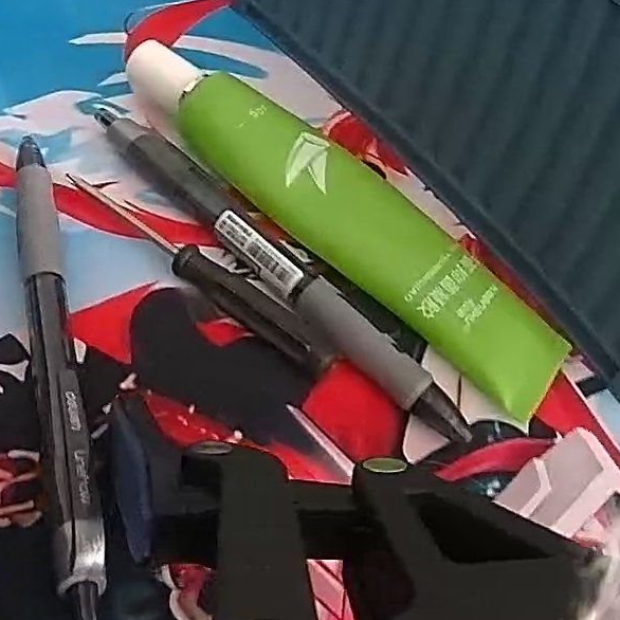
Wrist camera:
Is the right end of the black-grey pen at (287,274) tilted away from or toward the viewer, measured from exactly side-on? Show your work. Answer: Ends: right (467,445); left (98,109)
Axis, left to right (right, down, forward): [0.70, 0.64, -0.31]
Result: toward the viewer
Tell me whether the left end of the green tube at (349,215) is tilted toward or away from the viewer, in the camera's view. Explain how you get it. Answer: Ends: left (131,52); right (553,390)
Axis, right to left (right, down, forward): [-0.75, -0.64, 0.17]
Result: away from the viewer
